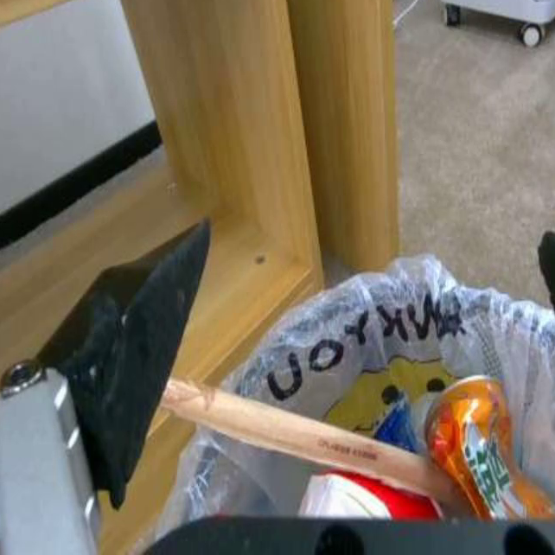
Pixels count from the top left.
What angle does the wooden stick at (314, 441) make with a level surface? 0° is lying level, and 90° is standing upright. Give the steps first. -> Ends: right (466, 489); left (163, 392)
Axis, left to right (right, down, forward): x=0.95, y=0.29, z=0.08
Up: x=-0.23, y=-0.74, z=-0.63
Result: 29 degrees
